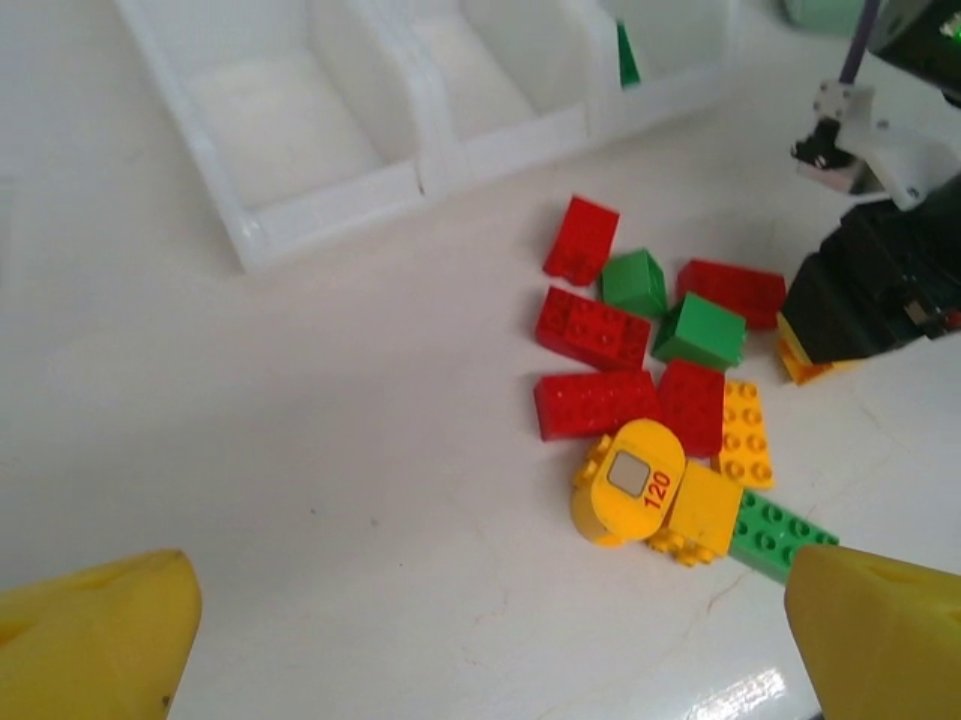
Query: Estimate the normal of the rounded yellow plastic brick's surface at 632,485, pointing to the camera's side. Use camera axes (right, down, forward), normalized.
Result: x=0.17, y=-0.40, z=-0.90
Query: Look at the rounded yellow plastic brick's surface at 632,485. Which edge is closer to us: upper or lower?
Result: The lower edge.
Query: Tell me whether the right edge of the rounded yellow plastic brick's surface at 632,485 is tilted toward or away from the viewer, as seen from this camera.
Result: Away from the viewer.
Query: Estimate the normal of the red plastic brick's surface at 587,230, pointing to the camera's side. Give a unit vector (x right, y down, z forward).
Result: x=0.16, y=-0.38, z=-0.91
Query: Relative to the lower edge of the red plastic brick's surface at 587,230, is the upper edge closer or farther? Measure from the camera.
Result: Farther.
